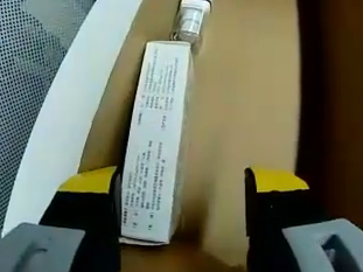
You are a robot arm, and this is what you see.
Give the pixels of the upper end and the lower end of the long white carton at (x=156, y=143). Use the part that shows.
(x=169, y=40) and (x=146, y=244)
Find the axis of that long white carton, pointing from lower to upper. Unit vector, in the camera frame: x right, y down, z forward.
(0.08, -0.98, 0.20)
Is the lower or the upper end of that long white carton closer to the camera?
lower
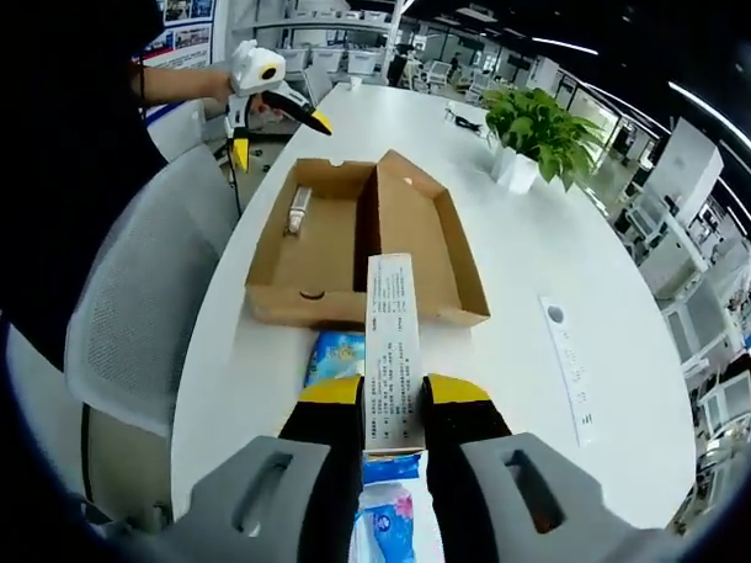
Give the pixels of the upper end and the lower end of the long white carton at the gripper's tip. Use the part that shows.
(x=391, y=254) and (x=393, y=453)
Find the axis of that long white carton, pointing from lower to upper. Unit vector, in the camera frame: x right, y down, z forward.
(0.03, -0.76, 0.65)
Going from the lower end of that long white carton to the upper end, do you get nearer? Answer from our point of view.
no
